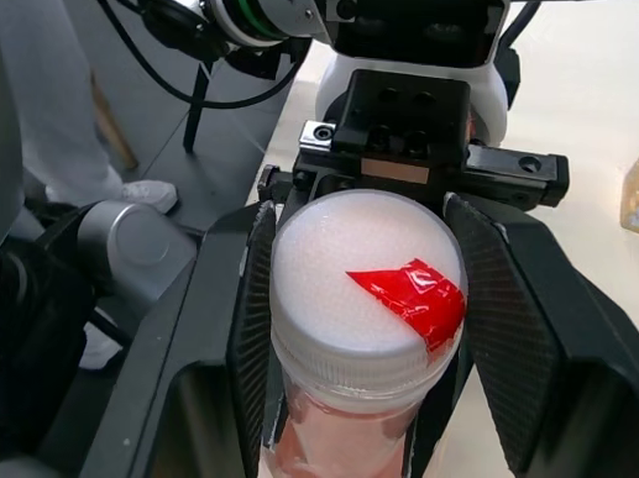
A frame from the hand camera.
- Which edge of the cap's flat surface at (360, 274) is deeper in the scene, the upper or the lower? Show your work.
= Normal (right, down, forward): x=-0.04, y=-0.63, z=-0.77
Result: the upper edge
